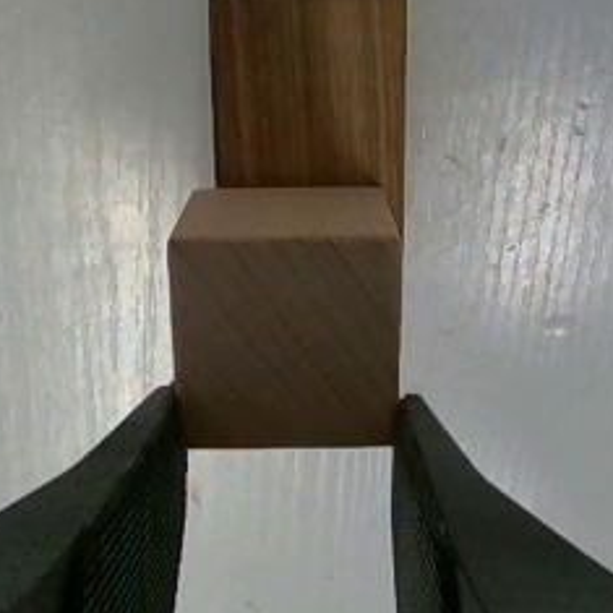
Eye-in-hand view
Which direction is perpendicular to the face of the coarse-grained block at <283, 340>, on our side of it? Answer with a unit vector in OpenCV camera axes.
[0.00, 0.30, -0.95]
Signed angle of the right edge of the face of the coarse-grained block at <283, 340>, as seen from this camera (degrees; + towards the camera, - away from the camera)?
1
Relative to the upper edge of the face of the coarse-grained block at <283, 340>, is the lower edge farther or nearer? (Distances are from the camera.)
Farther.
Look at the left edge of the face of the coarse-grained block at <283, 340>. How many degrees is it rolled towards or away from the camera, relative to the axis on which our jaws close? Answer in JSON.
{"direction": "towards", "degrees": 2}
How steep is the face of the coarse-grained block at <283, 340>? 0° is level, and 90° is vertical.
2°.
